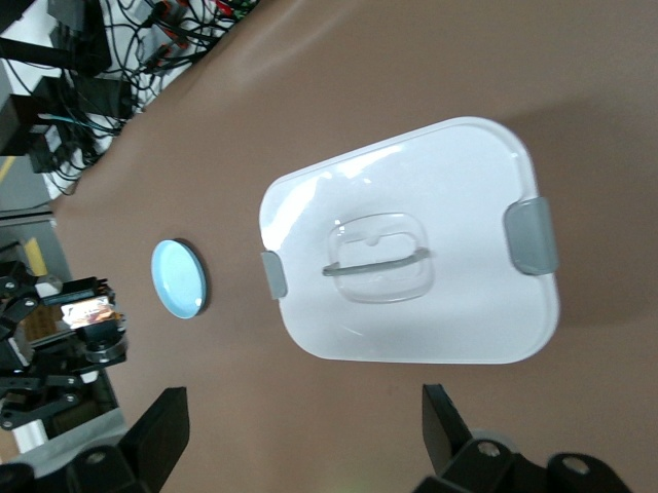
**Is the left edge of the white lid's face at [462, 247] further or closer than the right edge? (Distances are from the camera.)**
Further.

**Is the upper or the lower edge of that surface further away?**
The lower edge.

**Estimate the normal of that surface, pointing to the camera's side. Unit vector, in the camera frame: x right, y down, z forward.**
x=-0.58, y=0.21, z=-0.79

